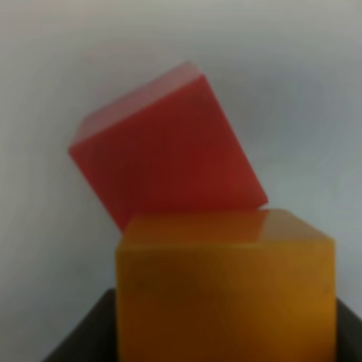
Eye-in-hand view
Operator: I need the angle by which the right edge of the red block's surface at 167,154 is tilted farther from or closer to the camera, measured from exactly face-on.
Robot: 6° farther
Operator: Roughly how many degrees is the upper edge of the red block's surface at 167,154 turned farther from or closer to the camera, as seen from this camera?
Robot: 17° closer
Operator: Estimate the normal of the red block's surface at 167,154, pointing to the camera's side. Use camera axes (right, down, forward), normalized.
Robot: (0.12, 0.35, -0.93)
